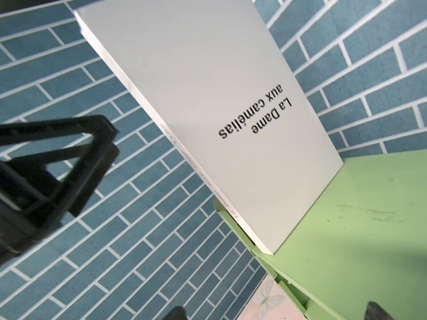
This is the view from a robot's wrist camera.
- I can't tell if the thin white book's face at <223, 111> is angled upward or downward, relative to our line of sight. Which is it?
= up
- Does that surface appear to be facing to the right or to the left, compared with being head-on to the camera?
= right
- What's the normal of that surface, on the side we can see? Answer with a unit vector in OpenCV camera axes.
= [0.28, -0.13, -0.95]
